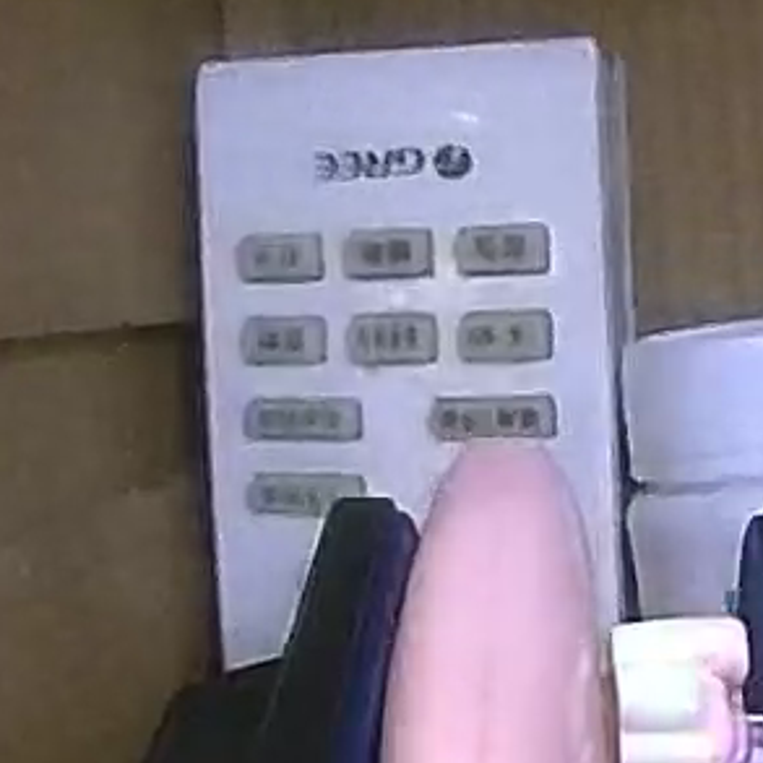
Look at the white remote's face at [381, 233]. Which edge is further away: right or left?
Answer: Left.
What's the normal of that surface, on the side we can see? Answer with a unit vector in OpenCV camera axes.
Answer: [-0.30, 0.06, -0.95]
